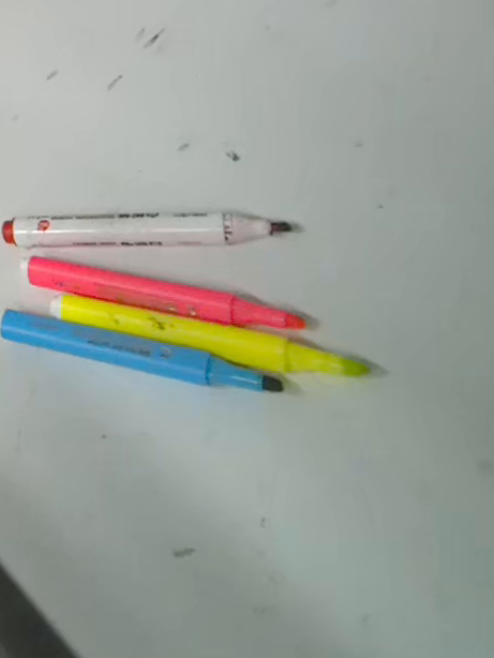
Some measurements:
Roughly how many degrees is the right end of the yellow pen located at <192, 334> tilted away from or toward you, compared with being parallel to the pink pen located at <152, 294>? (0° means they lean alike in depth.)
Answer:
1° away from me.
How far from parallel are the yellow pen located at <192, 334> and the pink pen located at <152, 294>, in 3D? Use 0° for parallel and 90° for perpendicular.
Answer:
1°.
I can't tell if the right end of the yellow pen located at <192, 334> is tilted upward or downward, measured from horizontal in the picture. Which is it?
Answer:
Downward.
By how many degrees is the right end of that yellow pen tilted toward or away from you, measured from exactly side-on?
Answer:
10° toward me.
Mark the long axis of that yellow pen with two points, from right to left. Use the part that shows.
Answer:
<369, 373> and <50, 303>
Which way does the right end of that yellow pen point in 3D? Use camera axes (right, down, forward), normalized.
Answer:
(0.98, 0.15, -0.13)
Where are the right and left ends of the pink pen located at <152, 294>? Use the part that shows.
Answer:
<305, 324> and <24, 269>
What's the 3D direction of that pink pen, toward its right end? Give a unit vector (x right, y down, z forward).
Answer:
(0.98, 0.15, -0.14)
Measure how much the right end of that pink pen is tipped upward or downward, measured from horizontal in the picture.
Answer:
11° downward.
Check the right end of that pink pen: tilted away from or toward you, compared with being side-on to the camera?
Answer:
Toward me.
